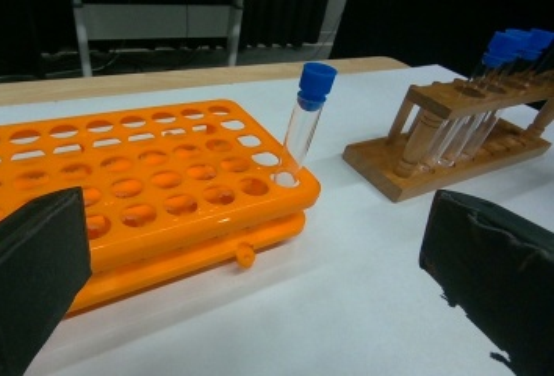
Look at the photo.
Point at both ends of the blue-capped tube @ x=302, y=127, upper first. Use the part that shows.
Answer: x=323, y=63 and x=282, y=185
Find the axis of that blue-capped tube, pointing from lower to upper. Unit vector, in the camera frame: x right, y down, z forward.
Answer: (0.23, -0.72, -0.66)
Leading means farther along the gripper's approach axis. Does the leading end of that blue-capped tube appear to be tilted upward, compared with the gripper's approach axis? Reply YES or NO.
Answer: NO
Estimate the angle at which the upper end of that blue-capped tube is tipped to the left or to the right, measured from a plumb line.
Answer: Right by 1 deg.
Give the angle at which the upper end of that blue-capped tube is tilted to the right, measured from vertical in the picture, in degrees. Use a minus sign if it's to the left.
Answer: 18
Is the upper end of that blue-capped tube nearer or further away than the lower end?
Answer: Nearer.
